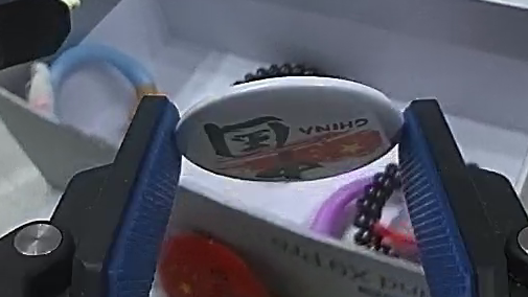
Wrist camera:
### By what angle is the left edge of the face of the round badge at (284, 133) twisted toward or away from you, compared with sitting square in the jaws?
toward by 1°

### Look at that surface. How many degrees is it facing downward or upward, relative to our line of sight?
down by 42°

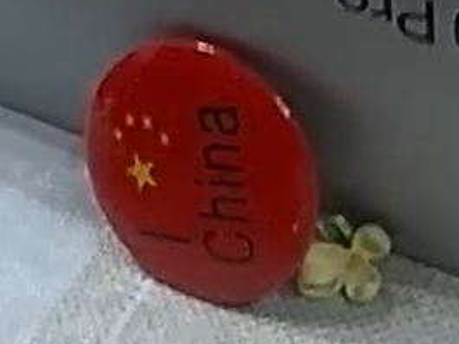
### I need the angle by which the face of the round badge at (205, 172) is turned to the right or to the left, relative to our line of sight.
left by 36°

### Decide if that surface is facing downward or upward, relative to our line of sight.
down

